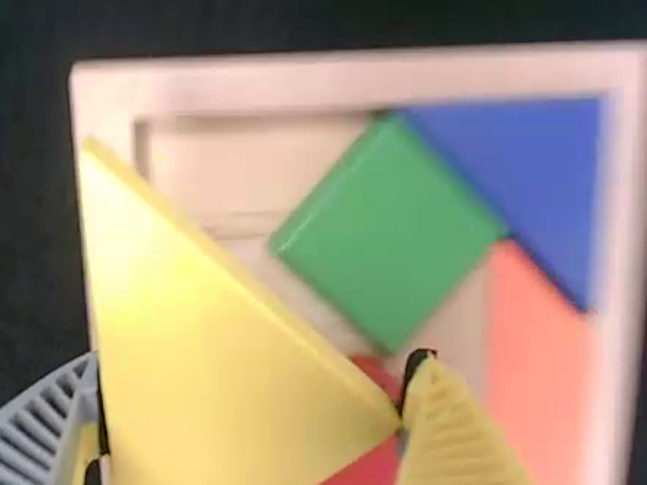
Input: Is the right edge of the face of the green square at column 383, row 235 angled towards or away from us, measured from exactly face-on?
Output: Away.
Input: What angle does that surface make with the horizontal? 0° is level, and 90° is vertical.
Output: 1 degree.
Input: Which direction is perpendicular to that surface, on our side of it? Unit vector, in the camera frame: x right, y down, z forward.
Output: (0.36, 0.15, -0.92)
